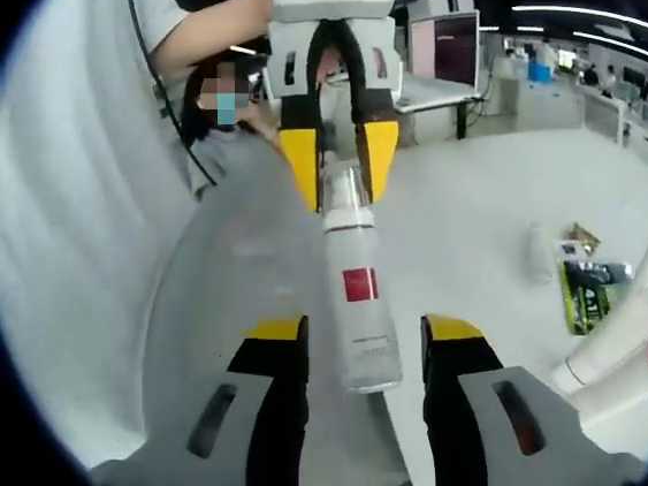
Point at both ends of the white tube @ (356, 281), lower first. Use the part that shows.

(375, 391) and (340, 168)

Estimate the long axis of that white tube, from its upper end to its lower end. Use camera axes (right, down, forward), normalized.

x=0.09, y=0.92, z=-0.39

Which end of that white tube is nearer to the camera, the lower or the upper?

lower

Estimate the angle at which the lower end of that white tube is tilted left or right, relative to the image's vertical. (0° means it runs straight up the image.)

9 degrees right

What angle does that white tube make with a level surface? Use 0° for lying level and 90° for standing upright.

25 degrees

